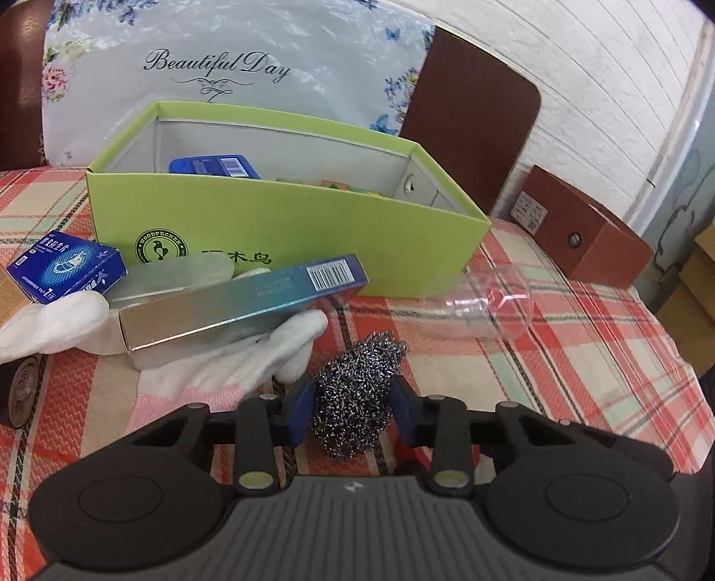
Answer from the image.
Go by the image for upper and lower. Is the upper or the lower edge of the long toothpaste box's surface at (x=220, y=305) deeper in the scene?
upper

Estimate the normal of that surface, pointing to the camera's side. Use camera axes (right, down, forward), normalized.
[0.43, -0.48, -0.77]

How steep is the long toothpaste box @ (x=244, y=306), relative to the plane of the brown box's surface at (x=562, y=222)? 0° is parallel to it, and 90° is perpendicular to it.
68 deg

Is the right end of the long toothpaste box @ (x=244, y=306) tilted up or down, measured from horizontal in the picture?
up

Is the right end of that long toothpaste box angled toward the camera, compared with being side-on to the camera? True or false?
false

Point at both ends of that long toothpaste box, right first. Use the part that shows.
(x=364, y=266) and (x=126, y=349)

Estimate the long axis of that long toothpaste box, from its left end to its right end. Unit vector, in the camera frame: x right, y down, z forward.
[0.78, -0.29, 0.56]

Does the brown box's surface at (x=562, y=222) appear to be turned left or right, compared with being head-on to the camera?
left

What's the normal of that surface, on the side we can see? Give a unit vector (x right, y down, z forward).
[-0.92, -0.03, -0.39]

